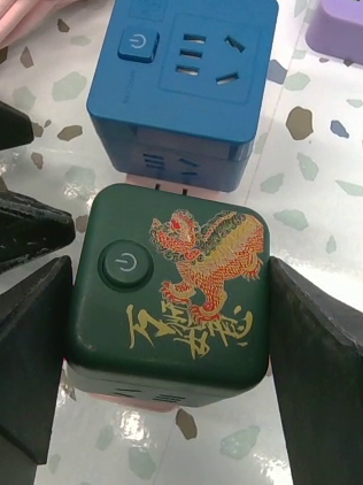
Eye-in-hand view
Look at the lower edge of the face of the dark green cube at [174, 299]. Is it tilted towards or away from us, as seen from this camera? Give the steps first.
Normal (right, down, forward): [0.20, -0.37, -0.91]
Result: Towards.
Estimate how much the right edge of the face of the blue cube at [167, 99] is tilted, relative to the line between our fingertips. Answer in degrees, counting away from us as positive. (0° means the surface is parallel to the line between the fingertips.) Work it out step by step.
Normal (right, down, forward): [-0.03, -0.17, -0.98]
Line between the fingertips: [1.00, 0.00, 0.02]
Result: -3
